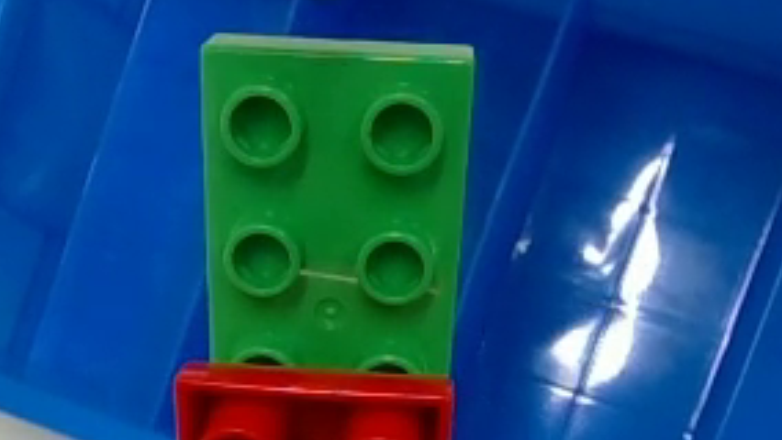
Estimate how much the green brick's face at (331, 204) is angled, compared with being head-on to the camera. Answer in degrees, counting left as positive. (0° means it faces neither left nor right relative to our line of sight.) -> 11
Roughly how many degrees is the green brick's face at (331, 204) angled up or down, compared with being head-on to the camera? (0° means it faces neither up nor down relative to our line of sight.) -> 7 deg down
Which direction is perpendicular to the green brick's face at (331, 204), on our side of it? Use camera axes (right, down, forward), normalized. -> (-0.14, 0.13, -0.98)
